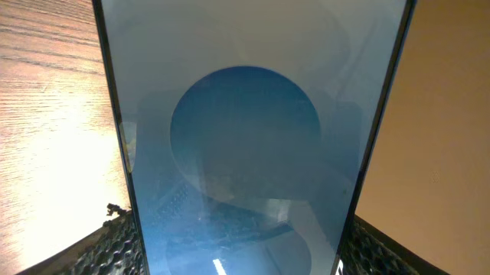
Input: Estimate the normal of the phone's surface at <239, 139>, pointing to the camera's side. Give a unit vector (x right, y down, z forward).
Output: (0.03, 0.36, -0.93)
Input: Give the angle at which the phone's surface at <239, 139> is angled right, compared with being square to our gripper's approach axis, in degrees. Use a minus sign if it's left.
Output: 2
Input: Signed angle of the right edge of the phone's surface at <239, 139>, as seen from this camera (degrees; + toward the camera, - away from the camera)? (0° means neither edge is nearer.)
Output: 0
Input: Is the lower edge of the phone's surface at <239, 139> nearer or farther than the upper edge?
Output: Farther.
